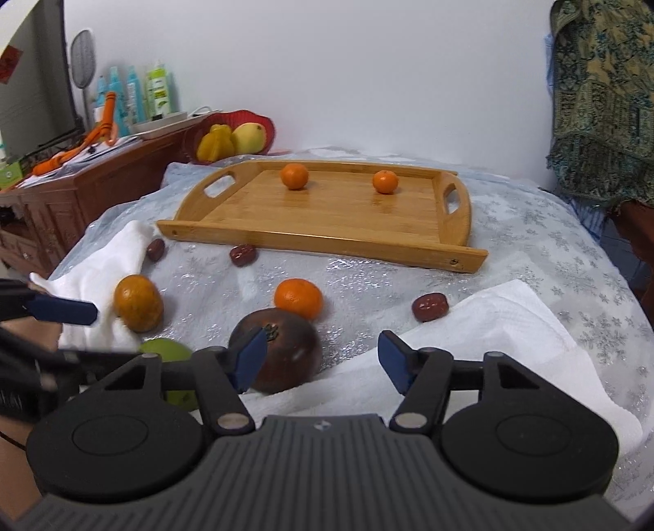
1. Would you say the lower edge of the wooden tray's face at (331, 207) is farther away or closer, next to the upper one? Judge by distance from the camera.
Closer.
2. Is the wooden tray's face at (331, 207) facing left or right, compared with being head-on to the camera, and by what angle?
Left by 5 degrees.
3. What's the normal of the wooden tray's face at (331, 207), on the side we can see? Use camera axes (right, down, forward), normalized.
(-0.04, -0.81, -0.59)
